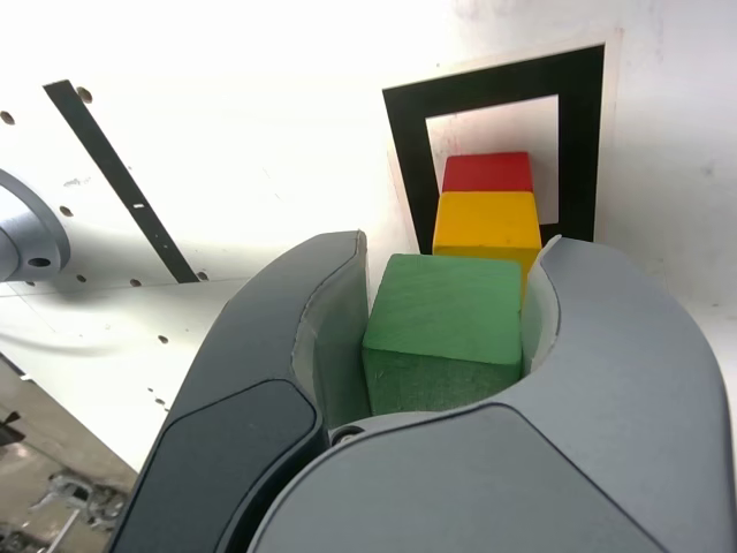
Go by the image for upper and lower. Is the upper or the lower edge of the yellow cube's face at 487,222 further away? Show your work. Normal (right, down, forward): x=-0.13, y=-0.75, z=-0.64
Result: Upper
